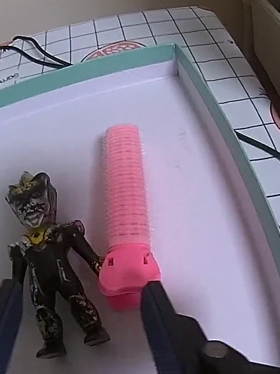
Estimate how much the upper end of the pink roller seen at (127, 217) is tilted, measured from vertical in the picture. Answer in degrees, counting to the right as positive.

-2

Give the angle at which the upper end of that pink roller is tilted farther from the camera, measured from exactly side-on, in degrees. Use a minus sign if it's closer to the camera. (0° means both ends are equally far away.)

35

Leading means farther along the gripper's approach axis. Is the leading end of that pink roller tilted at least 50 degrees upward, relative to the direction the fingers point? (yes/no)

No

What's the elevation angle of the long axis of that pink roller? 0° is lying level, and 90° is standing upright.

2 degrees

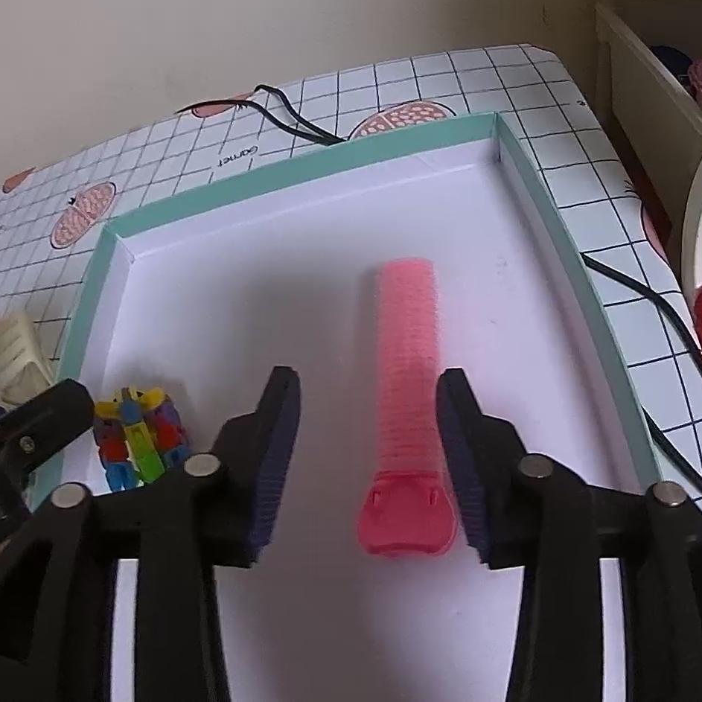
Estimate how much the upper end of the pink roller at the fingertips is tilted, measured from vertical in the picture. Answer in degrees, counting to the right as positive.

0

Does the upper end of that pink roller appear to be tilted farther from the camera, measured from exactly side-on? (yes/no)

Yes

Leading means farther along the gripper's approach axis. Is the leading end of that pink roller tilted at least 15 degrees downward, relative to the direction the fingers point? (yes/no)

No

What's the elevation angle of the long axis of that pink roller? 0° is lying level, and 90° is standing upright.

3 degrees

